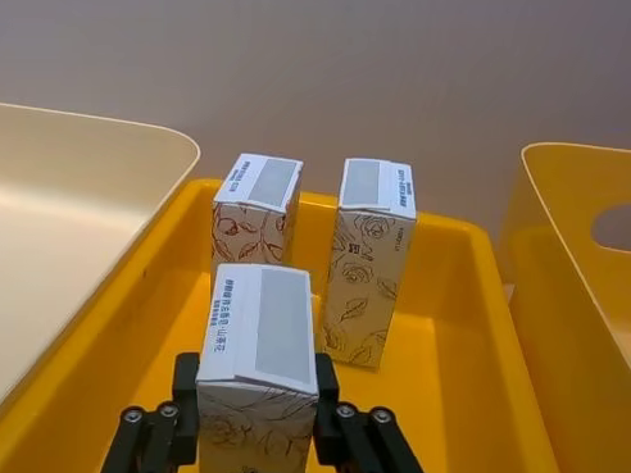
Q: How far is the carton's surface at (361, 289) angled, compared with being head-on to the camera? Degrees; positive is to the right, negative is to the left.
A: -4
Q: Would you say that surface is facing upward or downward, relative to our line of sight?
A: Downward
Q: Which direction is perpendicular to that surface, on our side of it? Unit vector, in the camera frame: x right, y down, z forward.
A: x=-0.13, y=0.51, z=-0.85
